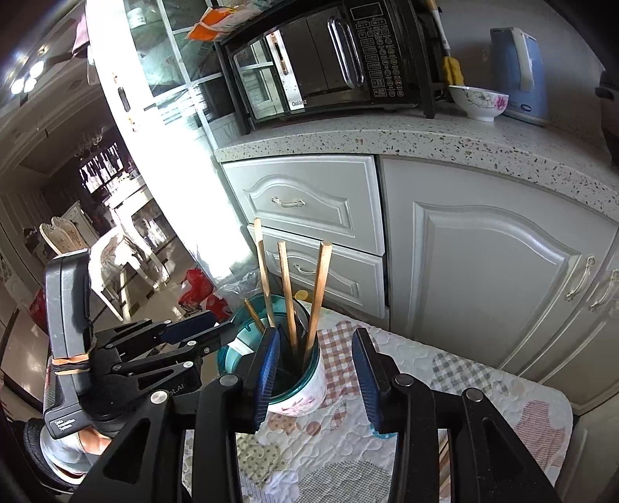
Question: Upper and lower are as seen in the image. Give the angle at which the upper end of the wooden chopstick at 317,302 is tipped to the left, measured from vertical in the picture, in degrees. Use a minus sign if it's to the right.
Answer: -10

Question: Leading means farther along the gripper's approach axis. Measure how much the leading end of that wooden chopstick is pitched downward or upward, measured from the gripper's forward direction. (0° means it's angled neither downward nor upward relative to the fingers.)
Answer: 65° downward

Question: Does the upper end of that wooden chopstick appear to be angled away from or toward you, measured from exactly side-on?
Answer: Toward me

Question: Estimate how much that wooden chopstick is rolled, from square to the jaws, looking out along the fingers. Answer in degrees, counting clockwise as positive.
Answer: 6

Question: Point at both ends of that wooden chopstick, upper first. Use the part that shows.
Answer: 327,241 and 306,363

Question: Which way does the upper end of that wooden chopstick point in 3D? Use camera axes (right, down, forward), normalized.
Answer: (0.10, -0.83, -0.56)

